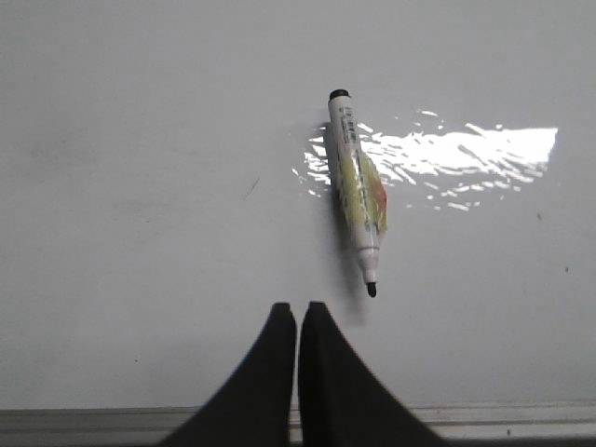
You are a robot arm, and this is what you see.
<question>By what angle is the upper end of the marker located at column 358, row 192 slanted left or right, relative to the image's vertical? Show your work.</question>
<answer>Ends: upper column 338, row 89; lower column 379, row 295
Result: 11 degrees left</answer>
